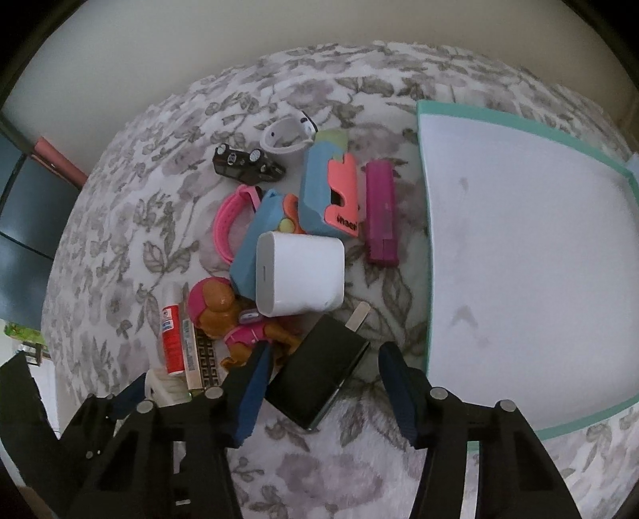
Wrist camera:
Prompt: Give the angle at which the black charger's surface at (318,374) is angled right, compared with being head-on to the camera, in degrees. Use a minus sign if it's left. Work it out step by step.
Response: Normal (right, down, forward): [-0.20, -0.43, -0.88]
Result: -12

